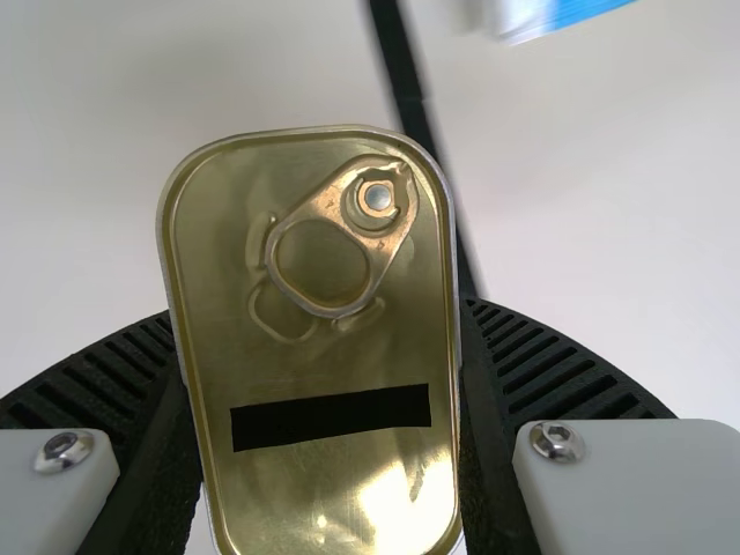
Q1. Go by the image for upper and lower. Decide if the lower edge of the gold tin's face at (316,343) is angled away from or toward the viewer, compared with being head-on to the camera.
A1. Away

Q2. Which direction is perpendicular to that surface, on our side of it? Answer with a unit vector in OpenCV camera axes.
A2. (0.10, 0.12, -0.99)

